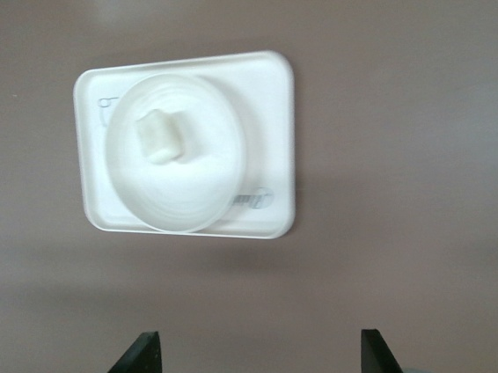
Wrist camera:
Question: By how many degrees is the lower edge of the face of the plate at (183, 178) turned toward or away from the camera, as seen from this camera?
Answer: 4° away from the camera.

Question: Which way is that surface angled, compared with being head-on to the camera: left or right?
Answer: Left.

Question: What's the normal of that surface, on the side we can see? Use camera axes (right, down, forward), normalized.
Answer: [-0.35, 0.08, -0.93]

